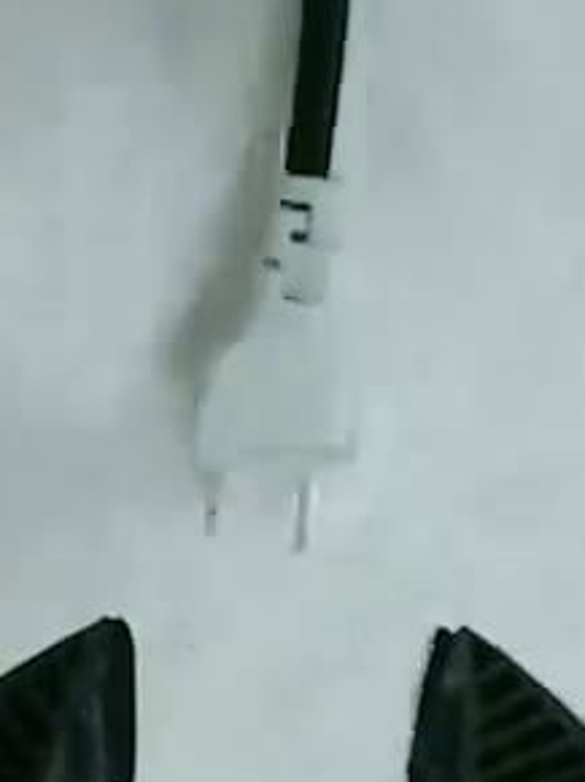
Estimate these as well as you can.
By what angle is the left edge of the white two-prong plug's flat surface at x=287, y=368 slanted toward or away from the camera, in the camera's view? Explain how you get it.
Normal (right, down, forward): (-0.04, 0.52, -0.85)
Result: Away by 3°.
